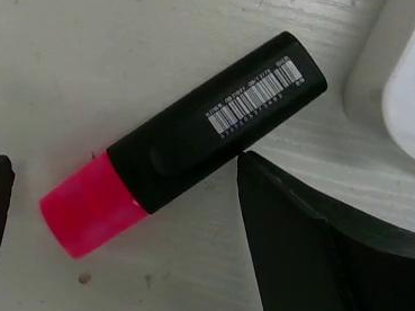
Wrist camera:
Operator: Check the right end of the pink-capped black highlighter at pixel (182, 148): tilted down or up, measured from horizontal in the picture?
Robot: Up.
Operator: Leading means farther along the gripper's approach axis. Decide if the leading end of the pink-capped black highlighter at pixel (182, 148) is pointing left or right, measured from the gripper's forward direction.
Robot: Right.
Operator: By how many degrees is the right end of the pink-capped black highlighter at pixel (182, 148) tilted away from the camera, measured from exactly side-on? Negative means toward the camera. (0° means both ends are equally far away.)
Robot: -5
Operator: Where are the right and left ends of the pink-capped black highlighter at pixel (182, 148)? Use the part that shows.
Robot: (312, 59) and (54, 235)
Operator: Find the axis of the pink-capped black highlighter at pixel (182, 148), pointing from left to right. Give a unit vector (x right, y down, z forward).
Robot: x=0.83, y=-0.56, z=-0.04
